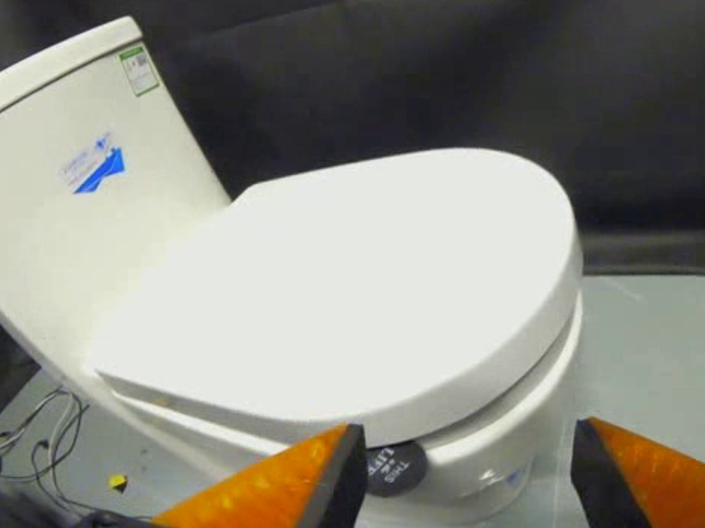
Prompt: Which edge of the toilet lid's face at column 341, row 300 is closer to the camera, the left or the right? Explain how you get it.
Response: Normal (right, down, forward): (-0.48, -0.68, -0.56)
Result: The right edge.

